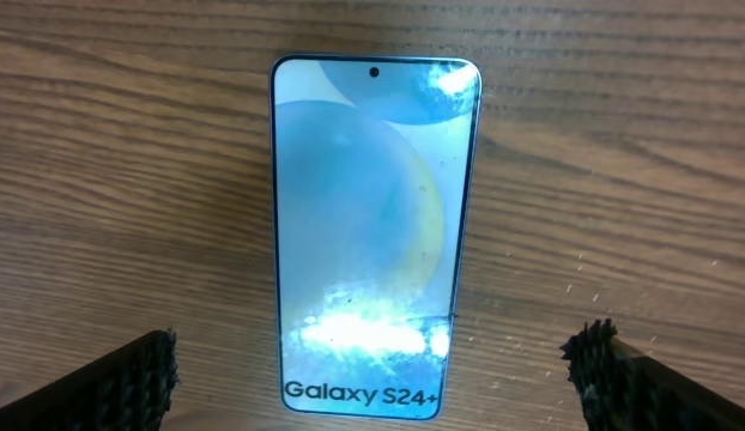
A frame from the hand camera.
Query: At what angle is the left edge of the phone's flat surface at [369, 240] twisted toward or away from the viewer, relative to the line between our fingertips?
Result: 4° away
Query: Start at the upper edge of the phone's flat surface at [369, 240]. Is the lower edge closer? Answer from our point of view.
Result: no
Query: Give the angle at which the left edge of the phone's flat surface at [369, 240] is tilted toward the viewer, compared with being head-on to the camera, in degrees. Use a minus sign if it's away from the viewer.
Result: -3
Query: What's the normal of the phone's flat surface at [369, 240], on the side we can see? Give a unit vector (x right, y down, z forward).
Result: [-0.04, 0.29, -0.96]
